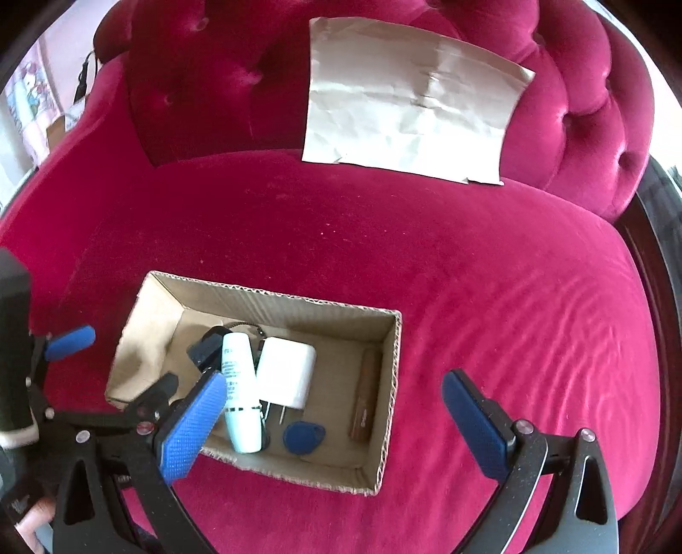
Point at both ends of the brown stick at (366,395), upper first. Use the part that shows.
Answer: (372,346) and (358,444)
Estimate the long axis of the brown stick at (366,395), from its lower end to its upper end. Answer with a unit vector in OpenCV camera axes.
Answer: (0.16, -0.77, 0.61)
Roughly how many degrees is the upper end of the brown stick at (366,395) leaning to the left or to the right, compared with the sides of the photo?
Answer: 8° right
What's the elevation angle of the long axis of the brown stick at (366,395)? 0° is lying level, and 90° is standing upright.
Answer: 8°
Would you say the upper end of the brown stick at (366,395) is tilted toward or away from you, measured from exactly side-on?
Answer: away
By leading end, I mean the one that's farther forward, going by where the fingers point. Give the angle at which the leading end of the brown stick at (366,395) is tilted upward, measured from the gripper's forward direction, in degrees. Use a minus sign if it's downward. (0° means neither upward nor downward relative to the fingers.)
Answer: 41
